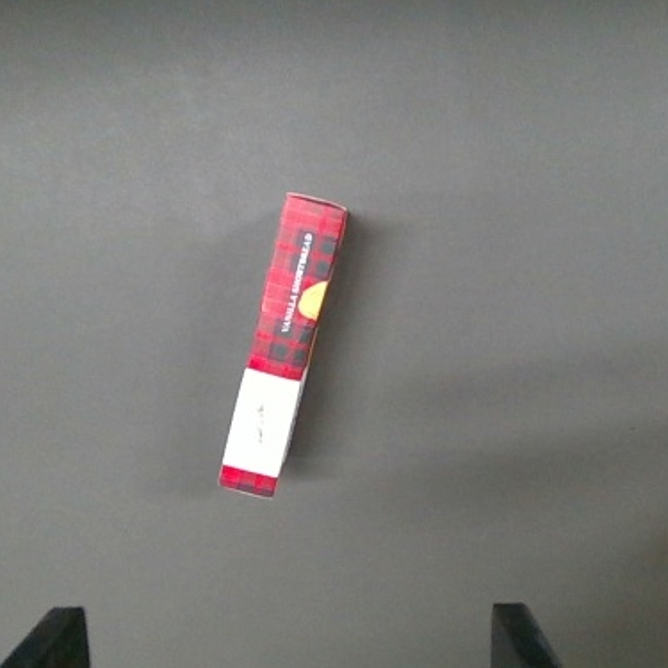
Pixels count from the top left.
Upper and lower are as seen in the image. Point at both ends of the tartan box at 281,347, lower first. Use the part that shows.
244,492 and 318,200
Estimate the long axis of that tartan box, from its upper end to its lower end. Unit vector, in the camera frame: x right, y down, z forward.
[-0.26, 0.95, 0.19]
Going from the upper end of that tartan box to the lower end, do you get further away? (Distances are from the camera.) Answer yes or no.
yes
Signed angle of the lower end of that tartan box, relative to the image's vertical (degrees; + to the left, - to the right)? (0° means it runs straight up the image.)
14
